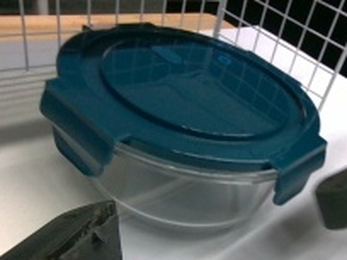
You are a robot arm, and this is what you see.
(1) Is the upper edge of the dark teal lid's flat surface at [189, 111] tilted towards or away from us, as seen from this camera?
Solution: Away.
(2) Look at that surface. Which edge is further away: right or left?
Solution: Right.
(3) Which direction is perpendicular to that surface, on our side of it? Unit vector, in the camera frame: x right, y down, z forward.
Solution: [0.16, -0.85, -0.50]
